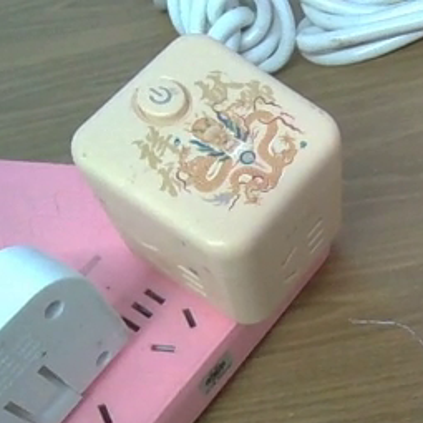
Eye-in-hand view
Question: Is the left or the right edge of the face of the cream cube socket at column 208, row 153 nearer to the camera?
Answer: Right

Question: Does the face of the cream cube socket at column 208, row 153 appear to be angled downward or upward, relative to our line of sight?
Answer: Up

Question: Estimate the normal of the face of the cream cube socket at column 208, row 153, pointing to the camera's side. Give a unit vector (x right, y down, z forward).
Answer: [-0.15, -0.48, -0.86]

